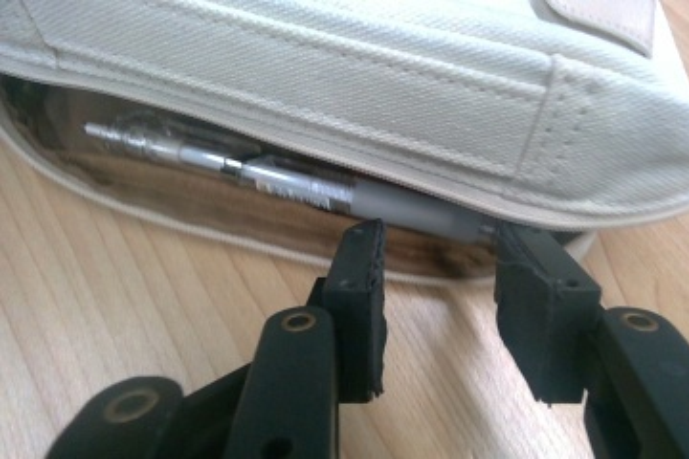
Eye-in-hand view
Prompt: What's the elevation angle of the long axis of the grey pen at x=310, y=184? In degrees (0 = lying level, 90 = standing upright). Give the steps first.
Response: Ends: left x=85, y=125; right x=491, y=231
Axis, right to left (right, down, forward): (-0.95, -0.25, 0.17)
Up: (-0.09, -0.36, -0.93)
Result: 1°

